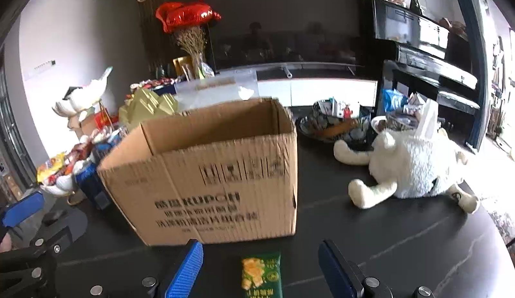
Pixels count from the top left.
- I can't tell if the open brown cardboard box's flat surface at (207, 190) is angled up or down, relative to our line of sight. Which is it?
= Down
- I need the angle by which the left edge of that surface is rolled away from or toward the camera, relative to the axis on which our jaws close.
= 4 degrees toward the camera
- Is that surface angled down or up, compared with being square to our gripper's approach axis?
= Down
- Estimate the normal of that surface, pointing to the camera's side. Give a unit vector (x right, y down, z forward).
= [0.05, 0.50, -0.87]
